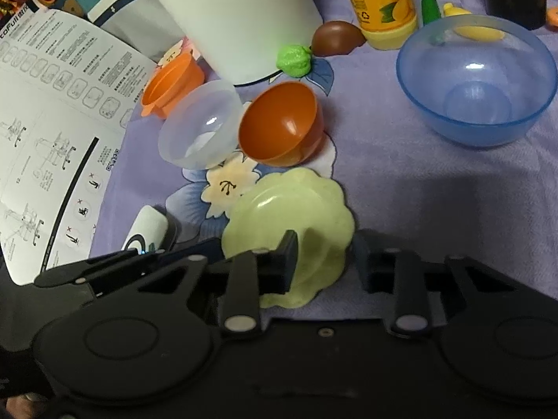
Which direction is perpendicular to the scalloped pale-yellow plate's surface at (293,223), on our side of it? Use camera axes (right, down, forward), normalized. [-0.46, -0.35, -0.82]
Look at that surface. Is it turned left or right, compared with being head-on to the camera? left
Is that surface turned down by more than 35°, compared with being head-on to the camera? no
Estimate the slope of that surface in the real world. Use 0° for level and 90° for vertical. 3°
